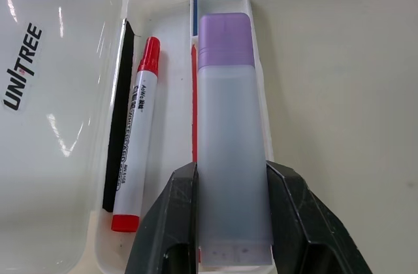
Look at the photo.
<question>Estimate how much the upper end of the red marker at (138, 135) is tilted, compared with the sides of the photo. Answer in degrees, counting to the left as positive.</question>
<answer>-9</answer>
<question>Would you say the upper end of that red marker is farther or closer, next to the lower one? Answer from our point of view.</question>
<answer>Farther</answer>
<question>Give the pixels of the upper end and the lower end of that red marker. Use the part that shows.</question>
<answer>(153, 37) and (124, 231)</answer>
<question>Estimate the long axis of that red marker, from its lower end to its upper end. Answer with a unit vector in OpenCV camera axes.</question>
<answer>[0.03, -0.89, 0.45]</answer>
